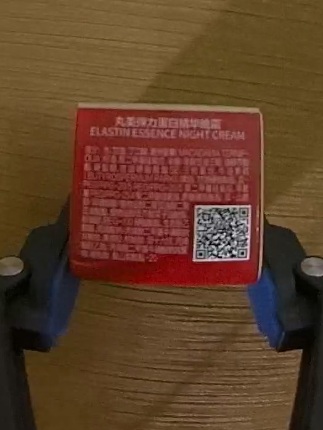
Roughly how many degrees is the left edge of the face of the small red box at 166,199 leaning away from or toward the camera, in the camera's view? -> Away by 1 deg
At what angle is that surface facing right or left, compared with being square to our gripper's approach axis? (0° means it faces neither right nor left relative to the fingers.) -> Left by 3 deg
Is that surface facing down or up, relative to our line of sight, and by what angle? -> Down by 2 deg
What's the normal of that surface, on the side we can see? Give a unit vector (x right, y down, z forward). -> [-0.04, 0.08, -1.00]
